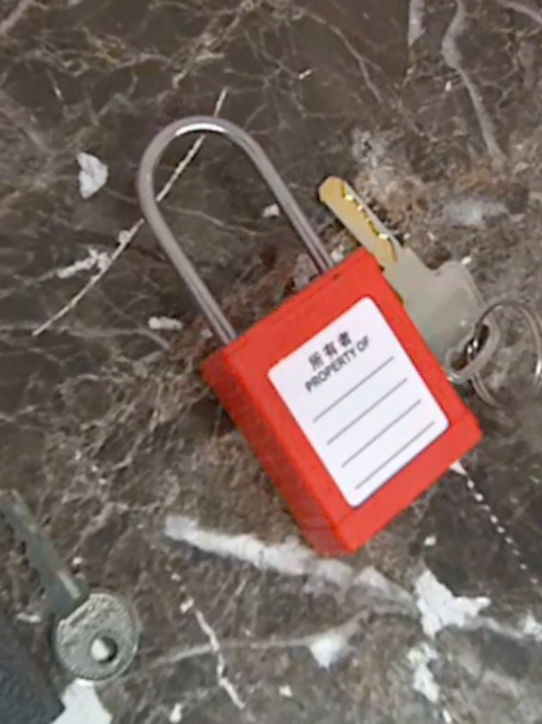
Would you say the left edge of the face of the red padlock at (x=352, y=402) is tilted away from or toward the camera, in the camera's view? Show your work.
Normal (right, down, forward): (0.31, -0.14, -0.94)
Result: toward the camera
